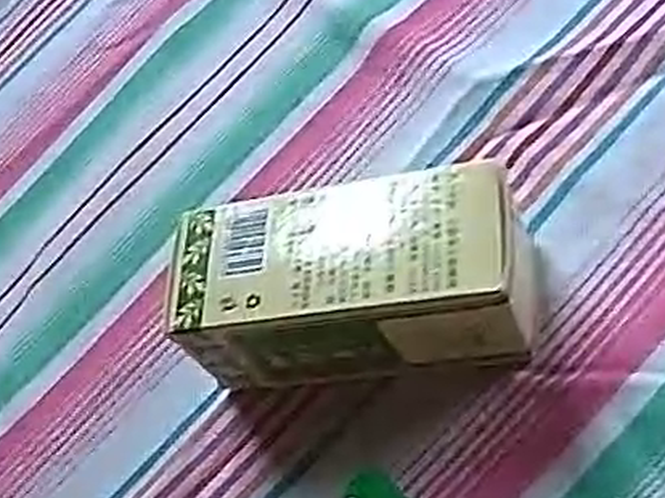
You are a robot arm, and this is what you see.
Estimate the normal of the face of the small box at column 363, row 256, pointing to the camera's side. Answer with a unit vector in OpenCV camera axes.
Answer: (-0.37, -0.47, -0.80)
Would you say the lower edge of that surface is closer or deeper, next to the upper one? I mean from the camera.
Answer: Closer.
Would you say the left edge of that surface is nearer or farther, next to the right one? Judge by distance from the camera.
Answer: Farther.
